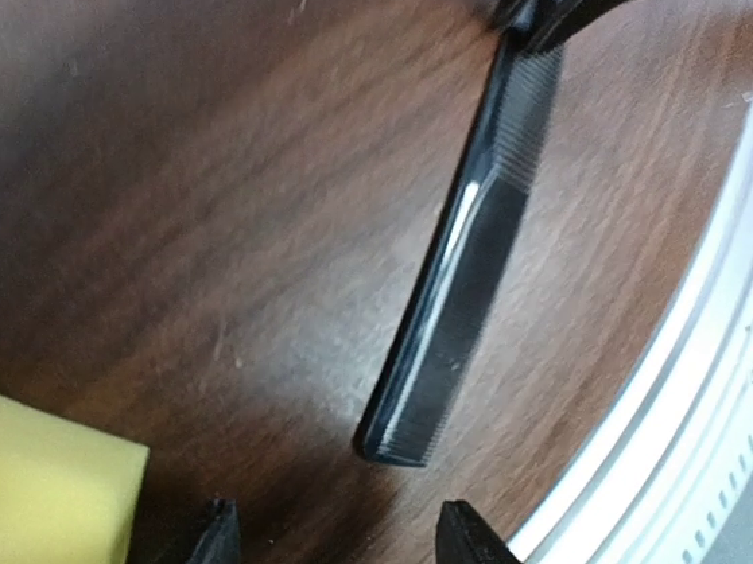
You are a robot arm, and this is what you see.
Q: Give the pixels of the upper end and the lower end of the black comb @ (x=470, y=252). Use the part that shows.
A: (x=535, y=30) and (x=386, y=467)
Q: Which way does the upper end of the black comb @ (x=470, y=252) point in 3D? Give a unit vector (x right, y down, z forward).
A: x=0.36, y=-0.92, z=0.15
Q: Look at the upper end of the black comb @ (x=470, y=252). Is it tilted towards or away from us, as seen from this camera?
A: Away.
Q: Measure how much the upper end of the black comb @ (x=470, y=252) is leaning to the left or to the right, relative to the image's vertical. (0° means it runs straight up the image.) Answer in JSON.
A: {"direction": "right", "degrees": 19}
